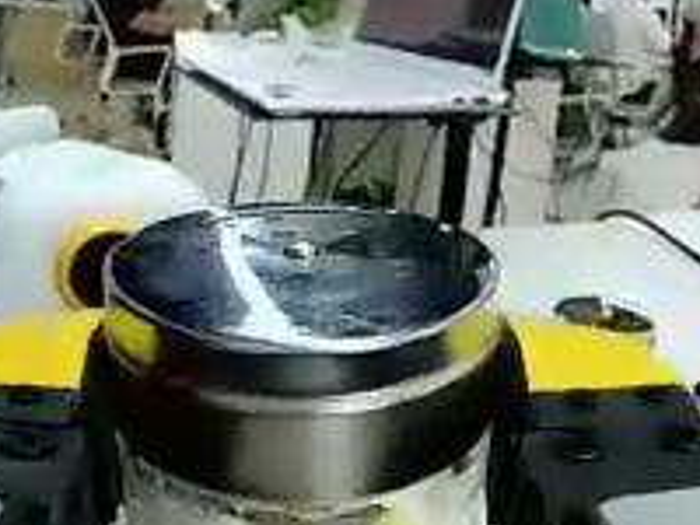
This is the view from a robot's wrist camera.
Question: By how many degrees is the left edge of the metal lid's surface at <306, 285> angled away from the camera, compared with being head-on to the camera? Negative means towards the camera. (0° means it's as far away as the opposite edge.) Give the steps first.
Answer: Normal (right, down, forward): (0.04, -0.84, -0.54)
Result: -2

